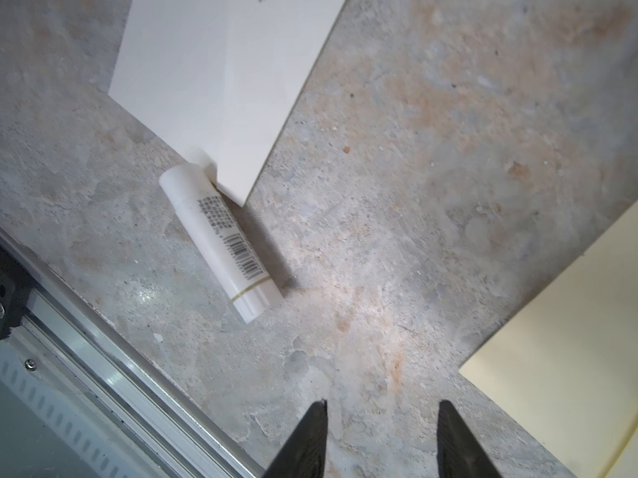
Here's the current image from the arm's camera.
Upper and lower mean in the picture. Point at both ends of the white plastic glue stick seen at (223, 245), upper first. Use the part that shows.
(174, 166) and (265, 311)

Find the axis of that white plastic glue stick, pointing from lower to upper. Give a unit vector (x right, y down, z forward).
x=-0.53, y=-0.84, z=0.11

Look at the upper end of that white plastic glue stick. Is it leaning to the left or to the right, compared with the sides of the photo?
left

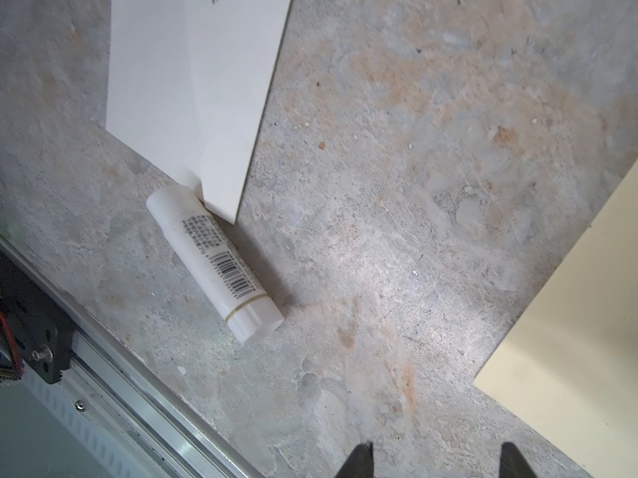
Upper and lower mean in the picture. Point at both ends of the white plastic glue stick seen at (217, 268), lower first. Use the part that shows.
(262, 338) and (165, 186)

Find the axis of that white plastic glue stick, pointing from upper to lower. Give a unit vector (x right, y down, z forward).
x=0.51, y=0.79, z=-0.34

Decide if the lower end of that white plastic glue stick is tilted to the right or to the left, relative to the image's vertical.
right

